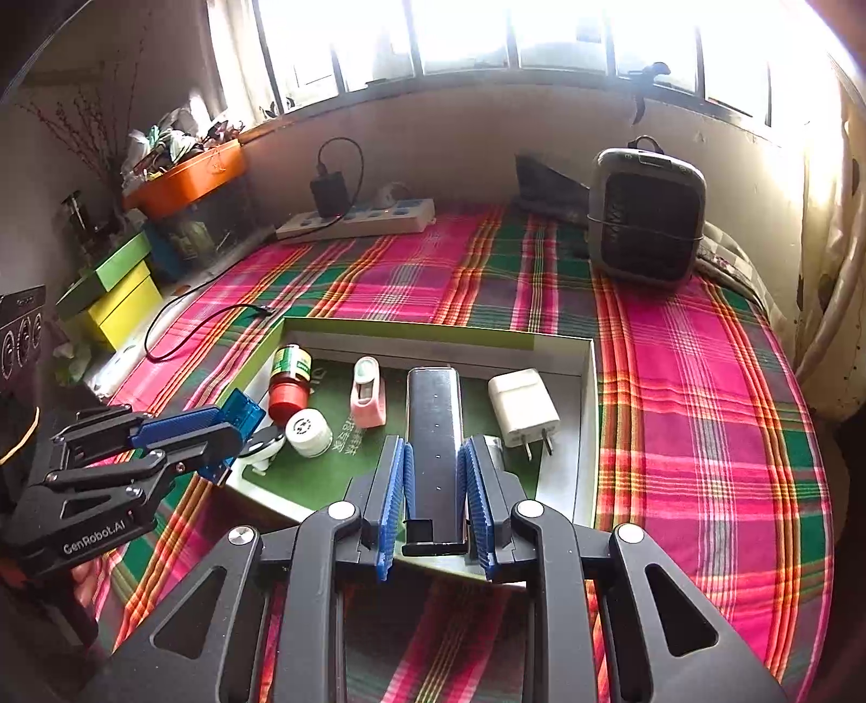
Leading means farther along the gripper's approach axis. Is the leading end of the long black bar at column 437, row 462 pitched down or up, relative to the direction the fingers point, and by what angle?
up by 37 deg
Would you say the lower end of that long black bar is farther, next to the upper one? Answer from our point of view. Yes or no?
no
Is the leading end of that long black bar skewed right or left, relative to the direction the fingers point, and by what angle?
0 deg
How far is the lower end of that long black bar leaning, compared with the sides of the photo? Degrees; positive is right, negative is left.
1
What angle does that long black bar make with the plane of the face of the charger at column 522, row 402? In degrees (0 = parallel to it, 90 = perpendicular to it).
3 deg
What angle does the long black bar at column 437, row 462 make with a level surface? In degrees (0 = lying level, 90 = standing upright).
6 deg
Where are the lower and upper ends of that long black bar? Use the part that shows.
column 438, row 556 and column 436, row 366
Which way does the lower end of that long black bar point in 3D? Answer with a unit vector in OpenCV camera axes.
x=0.01, y=0.76, z=-0.65
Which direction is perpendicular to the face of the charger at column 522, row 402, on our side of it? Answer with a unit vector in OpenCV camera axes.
x=-0.15, y=-0.68, z=-0.72
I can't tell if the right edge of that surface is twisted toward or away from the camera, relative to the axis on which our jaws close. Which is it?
toward
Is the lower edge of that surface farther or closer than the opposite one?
closer
